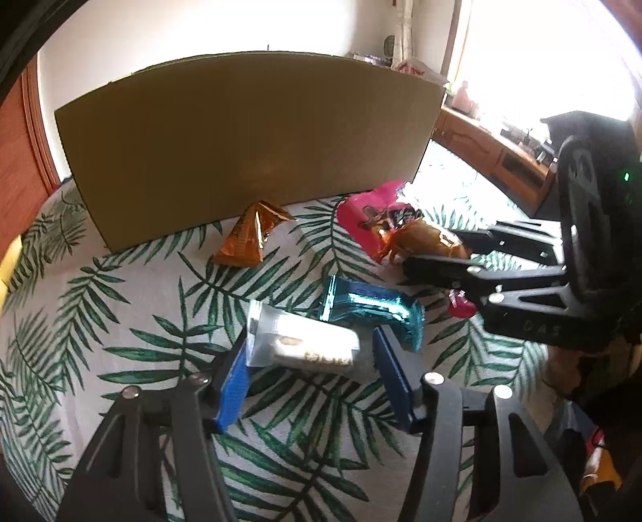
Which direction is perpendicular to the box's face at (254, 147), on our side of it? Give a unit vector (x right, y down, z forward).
(0.45, 0.74, -0.50)
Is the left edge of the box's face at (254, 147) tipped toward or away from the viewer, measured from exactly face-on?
Toward.
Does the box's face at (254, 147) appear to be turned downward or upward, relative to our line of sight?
Down.
